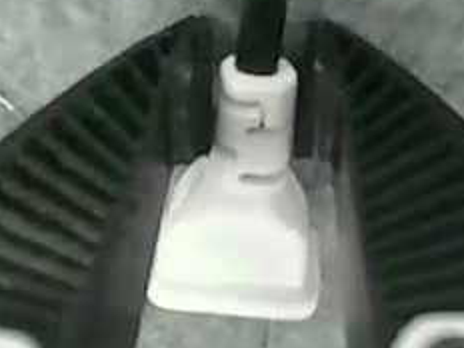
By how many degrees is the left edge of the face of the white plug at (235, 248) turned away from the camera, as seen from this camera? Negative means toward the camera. 10
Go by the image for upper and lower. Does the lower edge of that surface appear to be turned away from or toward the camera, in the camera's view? Away from the camera.
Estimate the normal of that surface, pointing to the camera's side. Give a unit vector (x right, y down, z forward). (-0.15, 0.41, -0.90)
